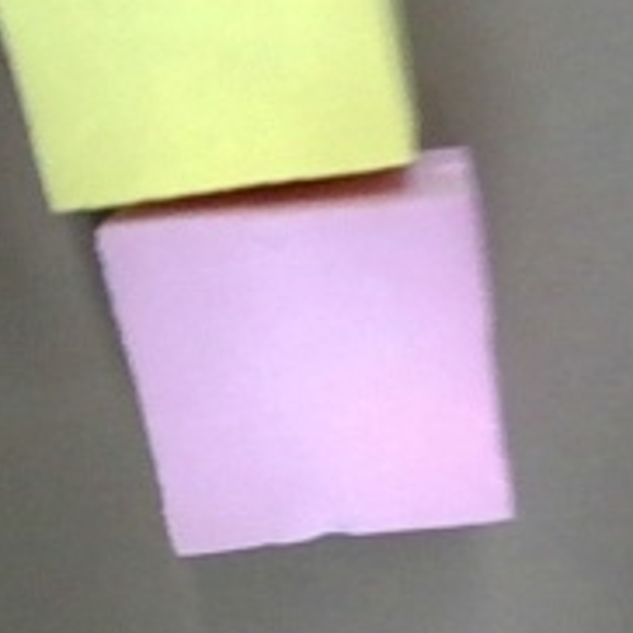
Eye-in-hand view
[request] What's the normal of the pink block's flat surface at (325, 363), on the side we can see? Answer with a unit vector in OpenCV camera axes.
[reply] x=-0.10, y=0.33, z=-0.94
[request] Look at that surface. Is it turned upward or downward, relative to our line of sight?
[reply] down
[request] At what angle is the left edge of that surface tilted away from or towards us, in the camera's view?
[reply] 6° away
